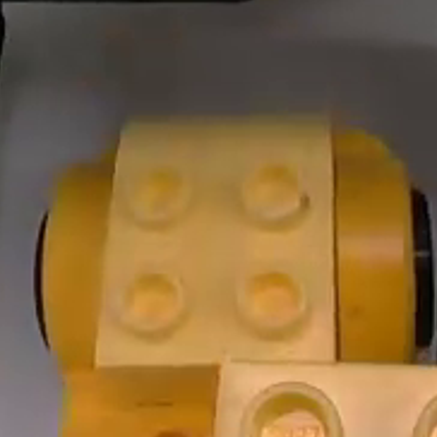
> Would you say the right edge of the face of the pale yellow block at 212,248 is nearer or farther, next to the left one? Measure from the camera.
nearer
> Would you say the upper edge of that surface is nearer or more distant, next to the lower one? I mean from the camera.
more distant
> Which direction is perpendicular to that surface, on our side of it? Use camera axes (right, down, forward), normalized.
(-0.14, -0.45, -0.88)
